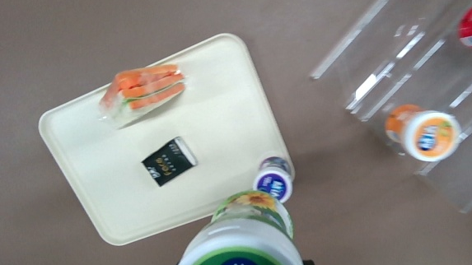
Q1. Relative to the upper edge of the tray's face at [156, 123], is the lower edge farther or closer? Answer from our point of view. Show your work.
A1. Normal (right, down, forward): [-0.16, 0.20, -0.97]
Result: farther

